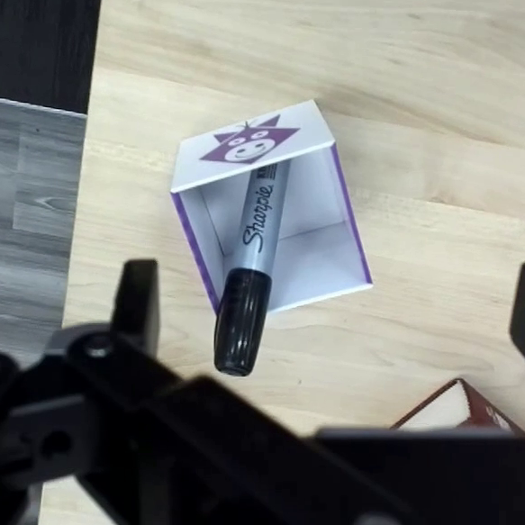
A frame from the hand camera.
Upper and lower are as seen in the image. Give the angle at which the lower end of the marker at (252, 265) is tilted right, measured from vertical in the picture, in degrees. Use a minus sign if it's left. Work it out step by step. Ends: lower (232, 375); upper (271, 157)
Result: -10
